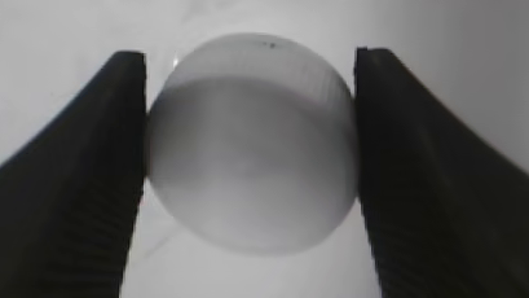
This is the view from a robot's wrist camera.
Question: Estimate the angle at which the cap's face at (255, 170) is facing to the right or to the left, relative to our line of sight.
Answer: Left by 9 deg

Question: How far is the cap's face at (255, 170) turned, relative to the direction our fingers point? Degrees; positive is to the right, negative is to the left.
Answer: -9

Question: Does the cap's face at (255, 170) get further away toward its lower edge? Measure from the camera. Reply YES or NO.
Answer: YES

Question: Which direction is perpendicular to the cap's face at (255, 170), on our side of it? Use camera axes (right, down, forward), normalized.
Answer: (-0.12, 0.49, -0.86)

